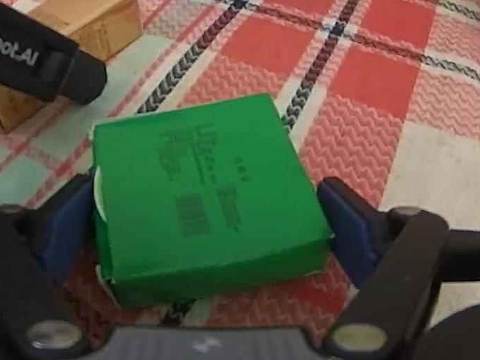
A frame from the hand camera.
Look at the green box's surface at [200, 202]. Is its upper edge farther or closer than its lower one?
farther
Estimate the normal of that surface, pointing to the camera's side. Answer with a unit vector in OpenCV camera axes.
x=0.02, y=-0.62, z=-0.79
